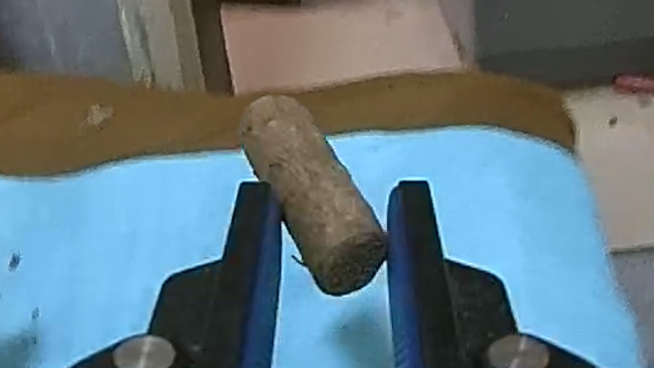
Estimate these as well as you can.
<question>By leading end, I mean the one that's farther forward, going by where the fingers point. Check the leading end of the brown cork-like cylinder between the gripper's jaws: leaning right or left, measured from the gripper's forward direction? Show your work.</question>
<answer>Ends: upper <259, 98>; lower <369, 283>
Axis, lower to upper (right, down, forward): [-0.44, -0.72, 0.53]
Fingers: [0.00, -0.45, 0.89]
Result: Left</answer>
